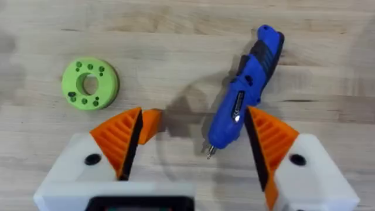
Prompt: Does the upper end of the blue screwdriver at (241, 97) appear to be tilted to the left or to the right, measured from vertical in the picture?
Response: right

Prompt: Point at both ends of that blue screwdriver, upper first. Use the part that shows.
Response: (278, 29) and (207, 158)

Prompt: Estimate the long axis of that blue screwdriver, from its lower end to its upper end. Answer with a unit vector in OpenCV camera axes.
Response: x=0.48, y=-0.88, z=-0.01

